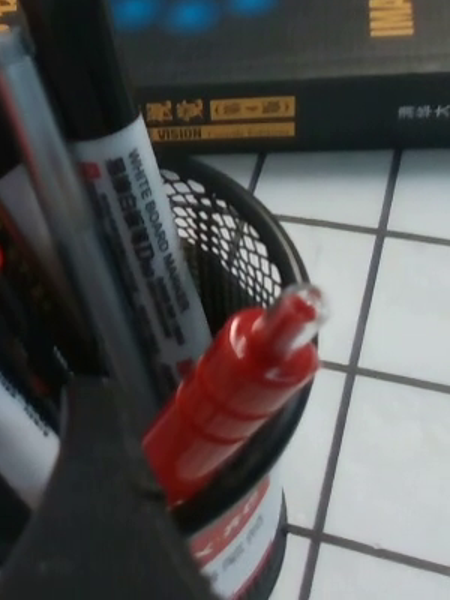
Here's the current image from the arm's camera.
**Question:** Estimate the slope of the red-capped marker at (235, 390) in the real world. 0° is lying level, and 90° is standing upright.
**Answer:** 63 degrees.

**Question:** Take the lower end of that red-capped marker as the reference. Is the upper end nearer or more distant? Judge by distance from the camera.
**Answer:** Nearer.

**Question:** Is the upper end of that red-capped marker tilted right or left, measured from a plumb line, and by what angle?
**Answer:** Right by 27 degrees.

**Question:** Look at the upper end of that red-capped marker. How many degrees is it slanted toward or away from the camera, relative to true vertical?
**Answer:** Away by 3 degrees.

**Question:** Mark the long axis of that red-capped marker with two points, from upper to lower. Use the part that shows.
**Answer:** (320, 291) and (151, 487)

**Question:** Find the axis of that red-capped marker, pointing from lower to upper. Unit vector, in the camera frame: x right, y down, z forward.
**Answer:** x=0.40, y=-0.57, z=-0.72

